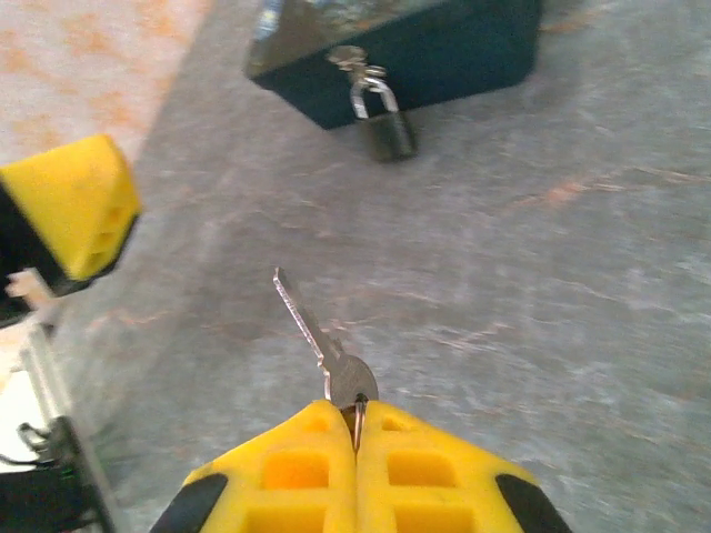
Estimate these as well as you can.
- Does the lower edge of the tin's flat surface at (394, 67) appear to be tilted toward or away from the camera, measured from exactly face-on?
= away
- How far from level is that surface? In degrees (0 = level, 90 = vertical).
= 88 degrees
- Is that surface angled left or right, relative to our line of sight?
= left
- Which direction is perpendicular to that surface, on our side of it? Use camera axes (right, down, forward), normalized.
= x=-0.16, y=0.97, z=-0.17
